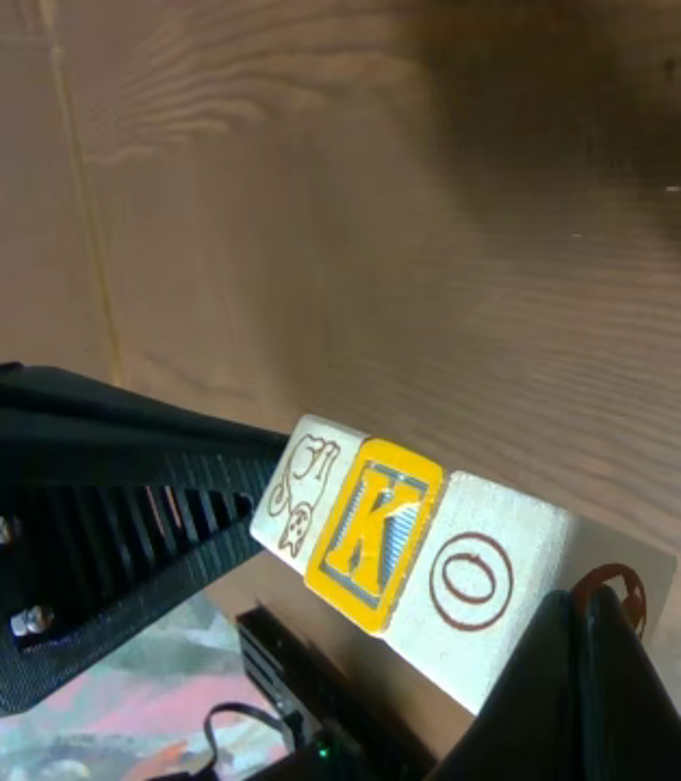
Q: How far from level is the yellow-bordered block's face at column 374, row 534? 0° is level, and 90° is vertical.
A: 35°.
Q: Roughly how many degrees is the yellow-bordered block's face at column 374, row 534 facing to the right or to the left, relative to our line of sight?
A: 51° left.
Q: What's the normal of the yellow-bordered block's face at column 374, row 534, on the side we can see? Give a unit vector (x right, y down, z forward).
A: [-0.77, -0.38, -0.51]
